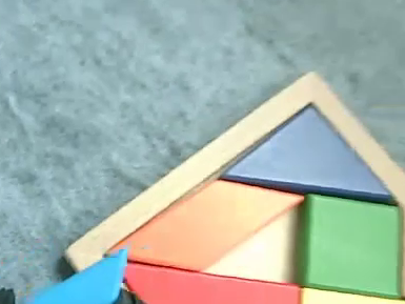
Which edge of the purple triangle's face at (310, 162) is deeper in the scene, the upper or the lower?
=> Upper
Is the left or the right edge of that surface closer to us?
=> Left
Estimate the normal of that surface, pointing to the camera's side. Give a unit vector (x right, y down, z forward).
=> x=0.31, y=-0.39, z=-0.87
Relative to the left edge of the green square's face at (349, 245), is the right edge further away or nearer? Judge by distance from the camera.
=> Further away
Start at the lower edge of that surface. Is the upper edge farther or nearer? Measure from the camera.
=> Farther
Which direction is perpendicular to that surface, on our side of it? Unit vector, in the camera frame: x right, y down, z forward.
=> x=0.31, y=-0.36, z=-0.88
